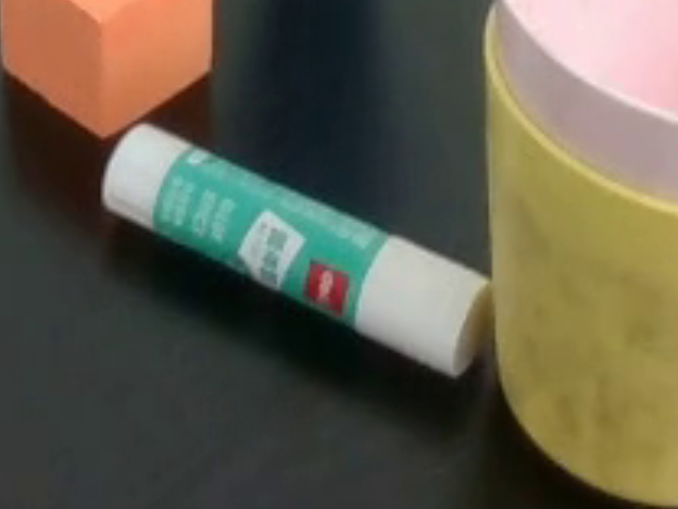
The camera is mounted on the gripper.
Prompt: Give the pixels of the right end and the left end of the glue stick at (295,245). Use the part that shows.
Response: (486,340) and (112,154)

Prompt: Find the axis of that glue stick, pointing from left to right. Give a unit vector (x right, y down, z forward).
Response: x=0.86, y=0.40, z=-0.32

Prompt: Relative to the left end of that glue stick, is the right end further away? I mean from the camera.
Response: Nope

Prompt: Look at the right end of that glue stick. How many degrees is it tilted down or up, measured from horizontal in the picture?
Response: Down by 27°

